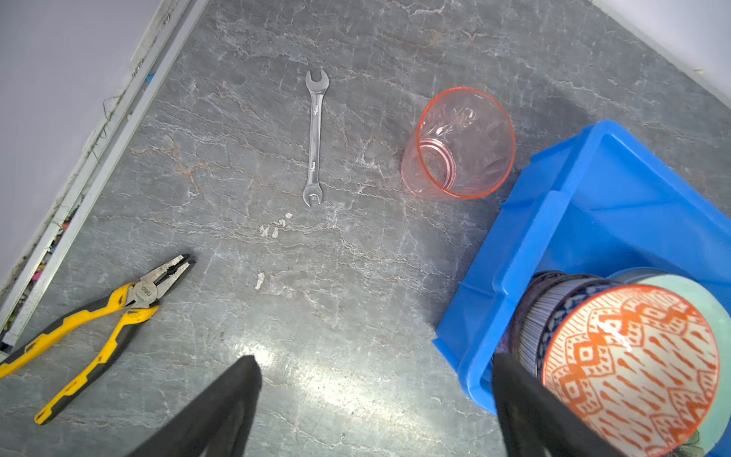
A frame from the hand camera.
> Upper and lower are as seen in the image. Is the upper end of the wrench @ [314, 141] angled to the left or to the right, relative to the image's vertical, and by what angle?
To the right by 3°.
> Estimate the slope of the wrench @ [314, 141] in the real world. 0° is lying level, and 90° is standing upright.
0°.
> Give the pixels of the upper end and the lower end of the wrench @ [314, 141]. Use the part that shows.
[318, 68] and [311, 206]
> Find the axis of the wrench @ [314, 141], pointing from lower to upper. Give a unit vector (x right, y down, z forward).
[0.04, -1.00, 0.02]
